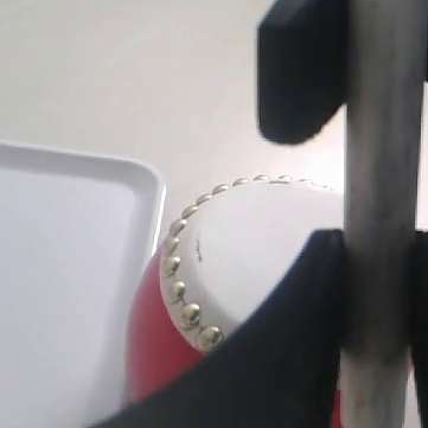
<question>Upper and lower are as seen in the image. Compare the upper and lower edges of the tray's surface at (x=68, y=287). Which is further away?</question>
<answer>upper</answer>
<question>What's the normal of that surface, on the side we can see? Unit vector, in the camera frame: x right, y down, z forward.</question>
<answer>(0.16, -0.73, -0.66)</answer>
